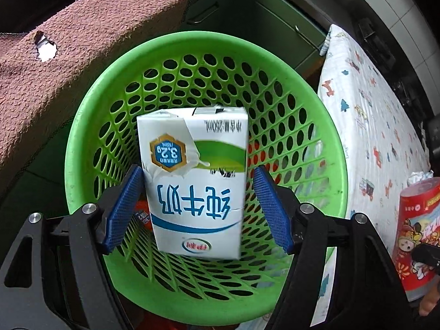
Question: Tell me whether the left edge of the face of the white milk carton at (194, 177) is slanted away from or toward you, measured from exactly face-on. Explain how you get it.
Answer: Normal (right, down, forward): [-0.09, 0.33, -0.94]
Result: away from me

